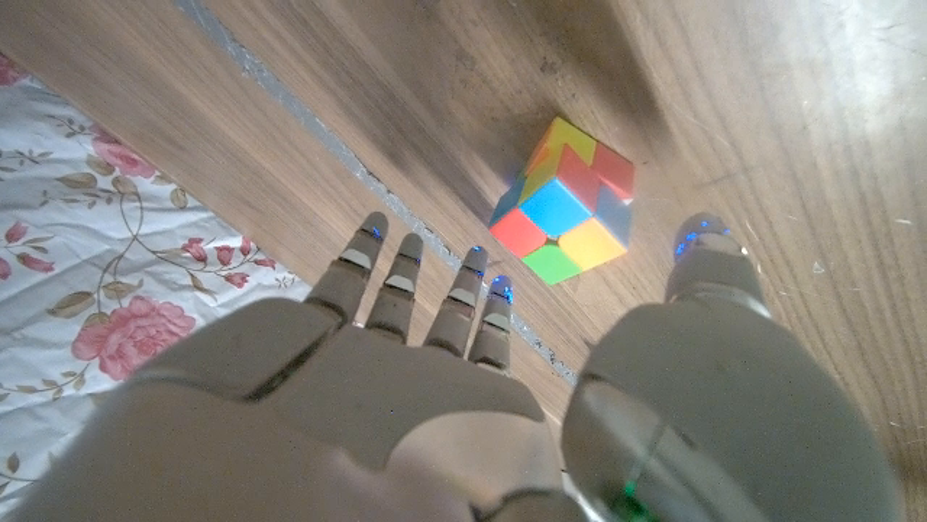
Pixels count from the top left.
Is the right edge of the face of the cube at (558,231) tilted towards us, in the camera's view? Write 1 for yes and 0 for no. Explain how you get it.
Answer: Normal (right, down, forward): [-0.35, 0.72, -0.59]
Result: 1
